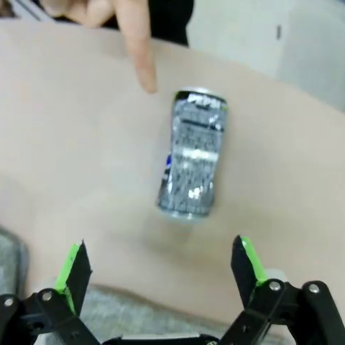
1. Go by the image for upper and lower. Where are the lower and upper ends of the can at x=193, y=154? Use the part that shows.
x=182, y=217 and x=203, y=91
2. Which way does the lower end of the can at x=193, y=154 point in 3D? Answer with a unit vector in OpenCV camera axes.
x=-0.17, y=0.98, z=-0.03
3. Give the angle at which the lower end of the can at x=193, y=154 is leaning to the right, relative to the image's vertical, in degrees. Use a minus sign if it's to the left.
-9
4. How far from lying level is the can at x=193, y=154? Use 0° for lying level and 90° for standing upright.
1°
